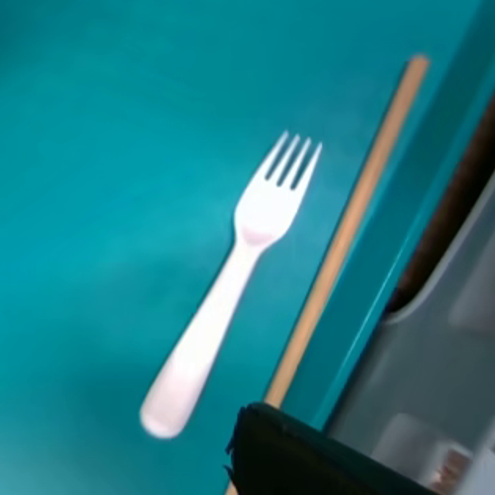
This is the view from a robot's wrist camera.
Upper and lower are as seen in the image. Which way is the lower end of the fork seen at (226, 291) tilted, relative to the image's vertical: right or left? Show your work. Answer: Ends: lower (153, 435); upper (303, 137)
Result: left
